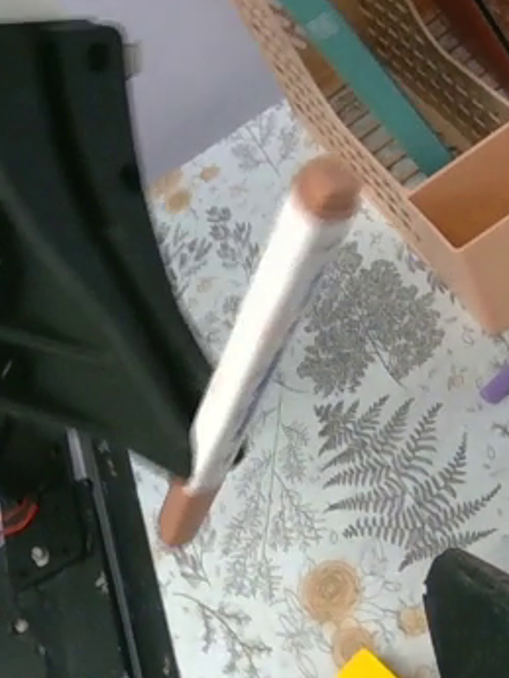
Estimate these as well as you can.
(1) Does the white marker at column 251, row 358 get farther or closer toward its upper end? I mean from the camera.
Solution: closer
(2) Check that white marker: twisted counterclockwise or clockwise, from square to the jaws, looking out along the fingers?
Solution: clockwise
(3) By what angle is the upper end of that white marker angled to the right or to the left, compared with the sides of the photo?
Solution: to the right by 23°
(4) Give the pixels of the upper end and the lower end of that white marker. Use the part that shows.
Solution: column 337, row 159 and column 170, row 545
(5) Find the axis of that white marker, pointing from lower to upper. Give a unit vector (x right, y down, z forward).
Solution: x=0.29, y=-0.68, z=-0.68
